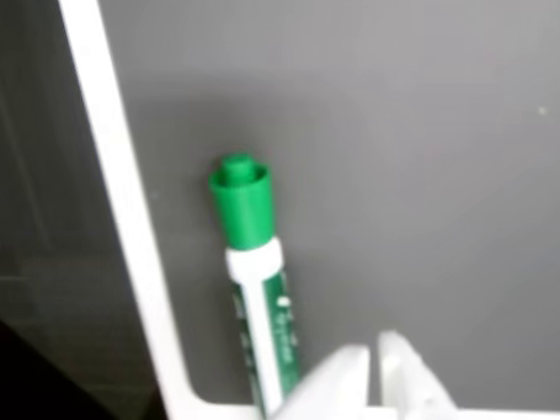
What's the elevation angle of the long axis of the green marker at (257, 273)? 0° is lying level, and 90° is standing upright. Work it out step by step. Ends: lower (281, 413); upper (237, 154)
Axis, upper to lower (right, down, forward): (0.14, 0.88, 0.45)
Up: (-0.21, 0.49, -0.85)
Result: 1°.
